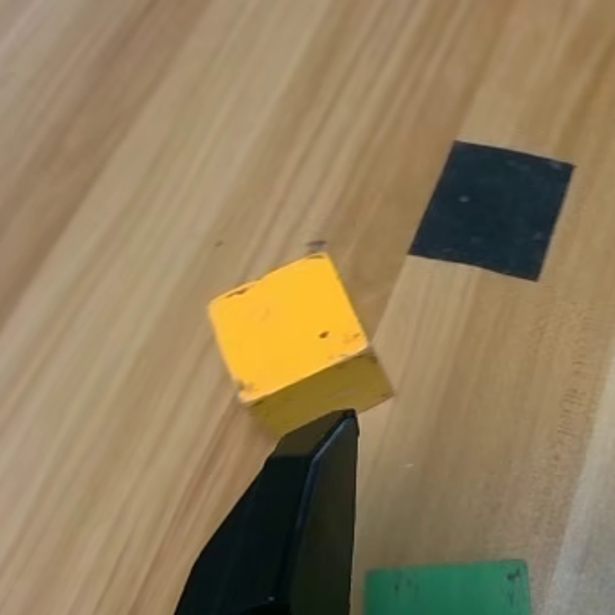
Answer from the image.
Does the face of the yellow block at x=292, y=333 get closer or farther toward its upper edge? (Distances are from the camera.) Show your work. Normal (right, down, forward): x=-0.29, y=-0.49, z=-0.82
Result: farther
